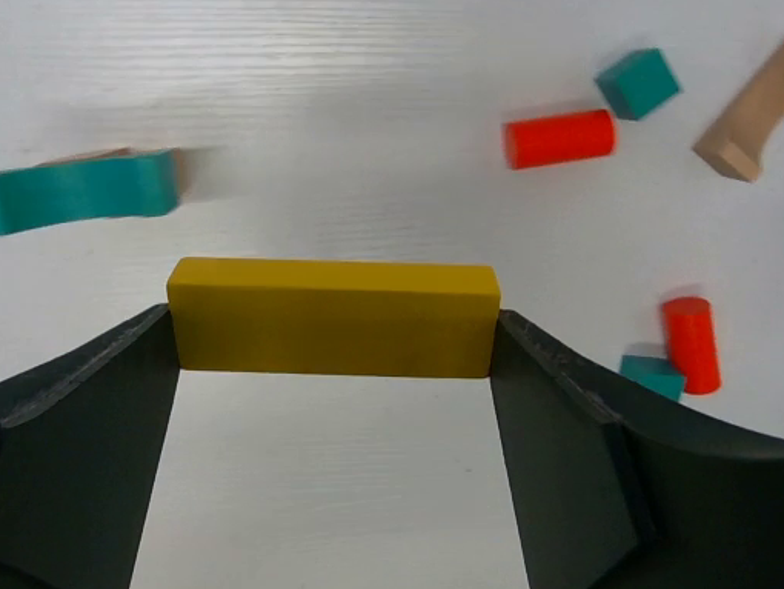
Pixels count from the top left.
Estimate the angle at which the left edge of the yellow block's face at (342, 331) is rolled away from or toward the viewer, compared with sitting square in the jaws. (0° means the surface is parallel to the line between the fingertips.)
away by 2°
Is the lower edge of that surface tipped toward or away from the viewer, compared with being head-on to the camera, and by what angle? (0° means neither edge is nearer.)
away by 32°
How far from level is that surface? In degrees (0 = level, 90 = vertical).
11°
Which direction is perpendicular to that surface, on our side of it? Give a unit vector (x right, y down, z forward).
(0.02, 0.48, -0.88)
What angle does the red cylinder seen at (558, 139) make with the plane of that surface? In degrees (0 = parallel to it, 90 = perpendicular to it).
6°
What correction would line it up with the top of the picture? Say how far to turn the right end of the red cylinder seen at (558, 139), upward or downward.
turn it down by 11°
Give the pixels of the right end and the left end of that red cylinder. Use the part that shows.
(615, 128) and (505, 150)
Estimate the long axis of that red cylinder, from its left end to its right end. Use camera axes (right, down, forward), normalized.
(0.98, -0.20, 0.03)
